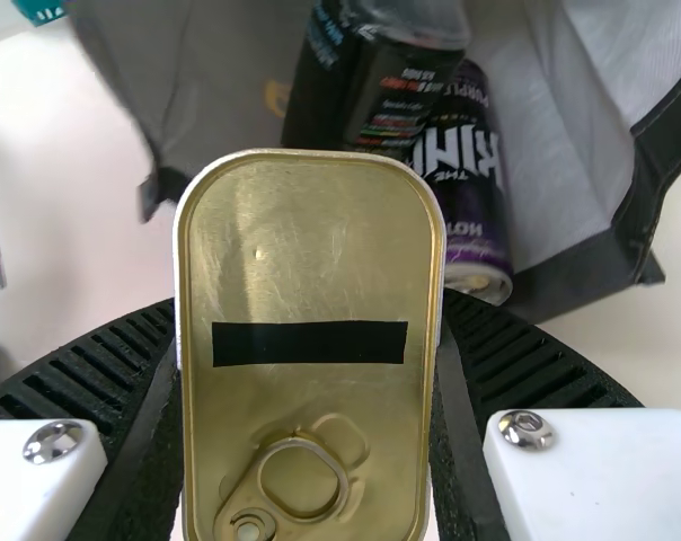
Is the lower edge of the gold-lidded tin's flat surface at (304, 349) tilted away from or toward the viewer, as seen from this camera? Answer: away
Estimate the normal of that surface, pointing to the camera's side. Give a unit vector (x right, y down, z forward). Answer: [0.10, 0.08, -0.99]
